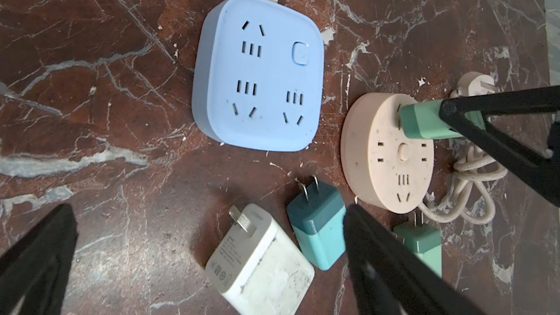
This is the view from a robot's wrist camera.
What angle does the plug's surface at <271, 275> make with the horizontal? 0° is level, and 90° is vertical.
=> 0°
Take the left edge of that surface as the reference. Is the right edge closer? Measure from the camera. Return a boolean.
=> False
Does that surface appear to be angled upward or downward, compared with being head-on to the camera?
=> Down
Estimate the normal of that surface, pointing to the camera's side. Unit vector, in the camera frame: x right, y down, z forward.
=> (0.63, 0.18, -0.75)
